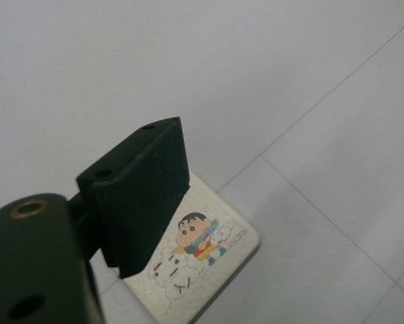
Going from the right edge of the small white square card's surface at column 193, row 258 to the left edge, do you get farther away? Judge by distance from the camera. Yes.
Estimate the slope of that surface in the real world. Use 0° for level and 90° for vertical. 1 degree.
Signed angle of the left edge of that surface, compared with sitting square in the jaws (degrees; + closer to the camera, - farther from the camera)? -2
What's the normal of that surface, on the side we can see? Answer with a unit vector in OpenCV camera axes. x=-0.29, y=-0.38, z=-0.88
